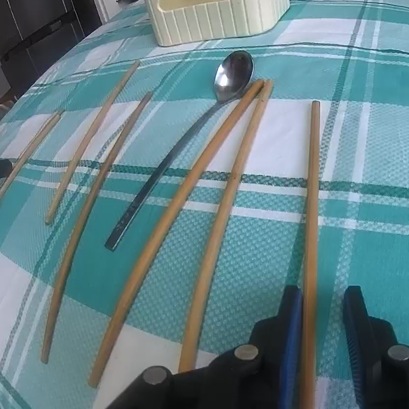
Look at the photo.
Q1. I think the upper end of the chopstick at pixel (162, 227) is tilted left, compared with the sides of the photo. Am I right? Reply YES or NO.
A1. NO

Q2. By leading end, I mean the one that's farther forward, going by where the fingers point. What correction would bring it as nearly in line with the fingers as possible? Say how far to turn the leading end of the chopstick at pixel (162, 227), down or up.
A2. Turn it down by 43 deg

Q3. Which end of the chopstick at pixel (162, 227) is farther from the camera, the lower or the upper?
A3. Upper

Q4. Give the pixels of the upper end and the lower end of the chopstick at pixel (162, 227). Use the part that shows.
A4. (262, 80) and (92, 386)

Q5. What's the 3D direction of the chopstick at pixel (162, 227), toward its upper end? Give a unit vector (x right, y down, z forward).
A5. (0.46, -0.80, 0.39)

